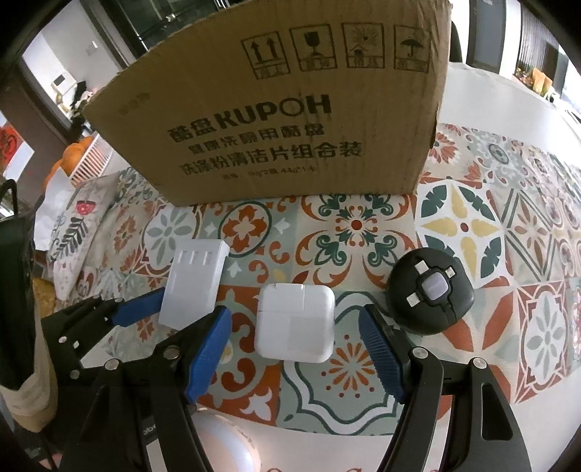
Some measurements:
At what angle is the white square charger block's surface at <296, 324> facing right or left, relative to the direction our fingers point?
Left by 13°

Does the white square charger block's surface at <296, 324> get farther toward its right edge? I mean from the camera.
No

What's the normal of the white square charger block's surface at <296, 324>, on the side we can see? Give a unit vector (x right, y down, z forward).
[-0.20, -0.39, -0.90]

